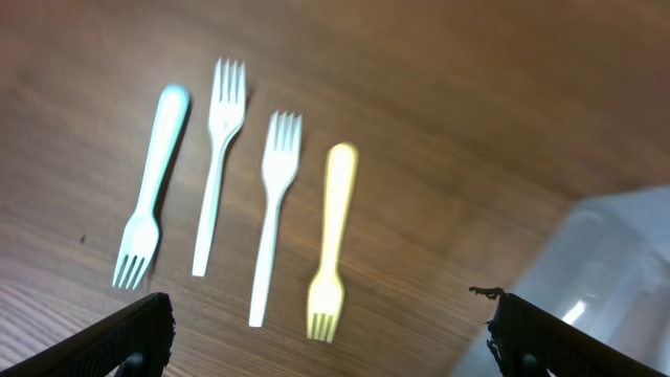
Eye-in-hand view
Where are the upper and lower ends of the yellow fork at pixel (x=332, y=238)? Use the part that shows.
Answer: (x=343, y=143) and (x=320, y=340)
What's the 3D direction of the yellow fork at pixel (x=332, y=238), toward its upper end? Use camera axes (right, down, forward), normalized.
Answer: [0.12, -0.98, 0.14]
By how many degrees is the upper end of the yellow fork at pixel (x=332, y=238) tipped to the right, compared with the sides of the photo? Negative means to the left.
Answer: 7
